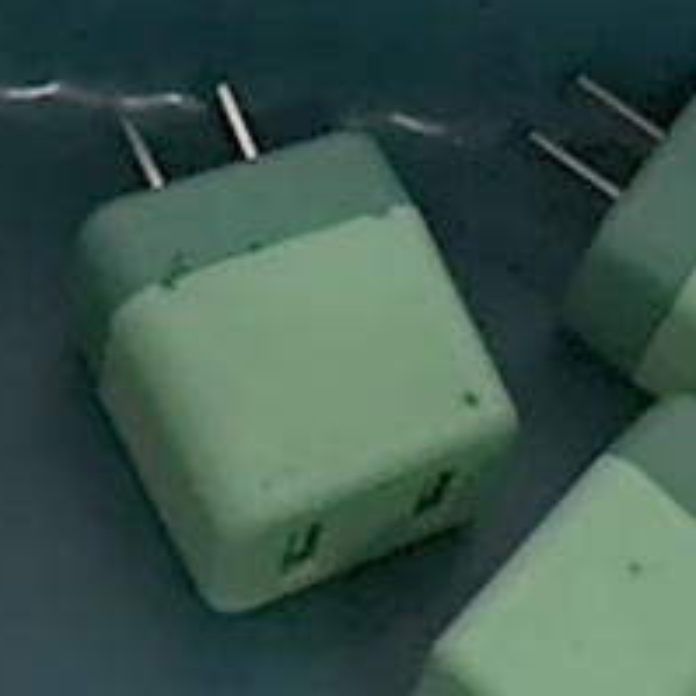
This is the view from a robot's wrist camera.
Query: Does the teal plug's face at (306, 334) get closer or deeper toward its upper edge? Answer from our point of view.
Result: deeper
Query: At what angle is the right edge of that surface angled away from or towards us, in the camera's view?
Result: 7° away from us
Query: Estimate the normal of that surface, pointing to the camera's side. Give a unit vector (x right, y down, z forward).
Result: (0.12, -0.45, -0.89)
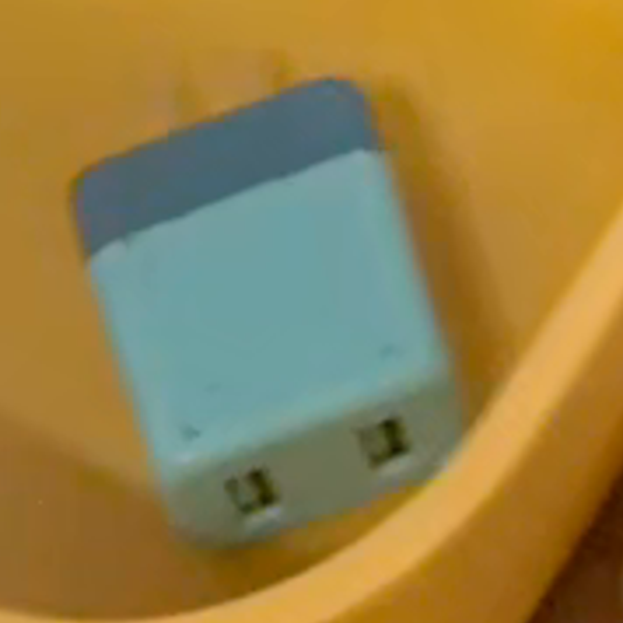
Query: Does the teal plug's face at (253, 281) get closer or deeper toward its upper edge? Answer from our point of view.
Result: deeper
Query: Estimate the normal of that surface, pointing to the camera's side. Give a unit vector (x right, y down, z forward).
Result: (-0.14, -0.41, -0.90)
